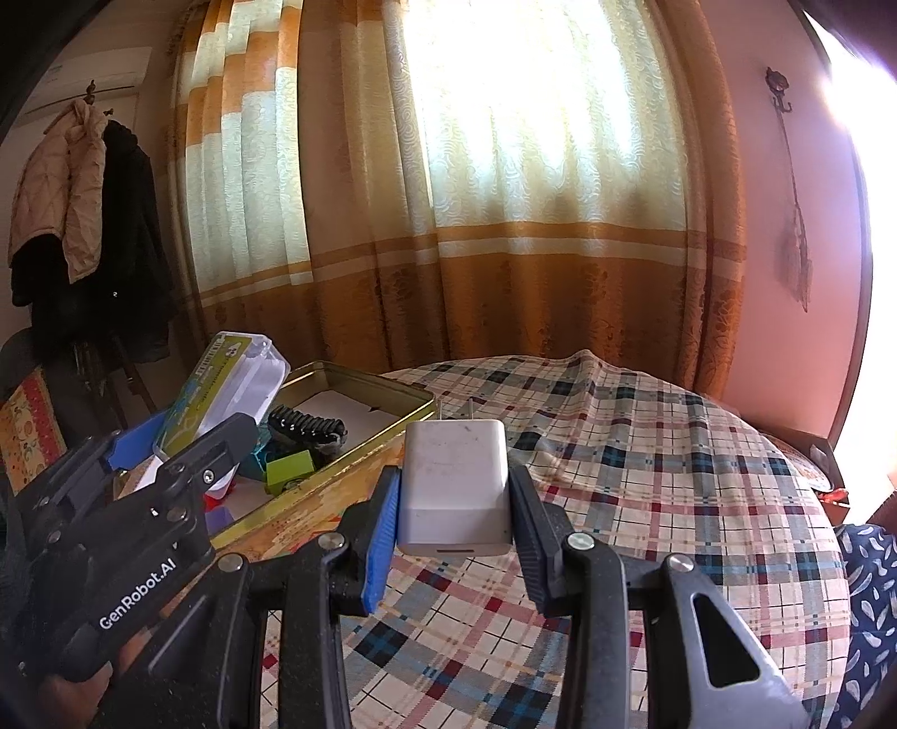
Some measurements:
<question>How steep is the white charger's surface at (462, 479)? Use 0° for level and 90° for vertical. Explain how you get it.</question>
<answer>Normal (right, down, forward): (0.00, -0.67, -0.74)
Up: (-0.11, -0.92, -0.37)
Result: 27°</answer>
